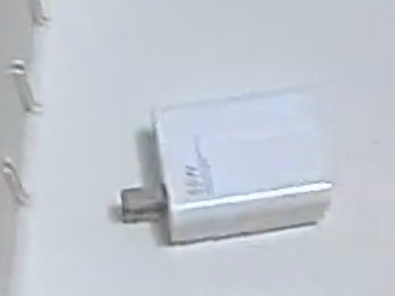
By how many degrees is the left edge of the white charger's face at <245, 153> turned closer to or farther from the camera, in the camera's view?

Closer by 5°.

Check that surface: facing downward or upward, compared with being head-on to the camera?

Up.

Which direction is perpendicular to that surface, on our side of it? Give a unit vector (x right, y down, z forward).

(0.04, -0.40, -0.92)

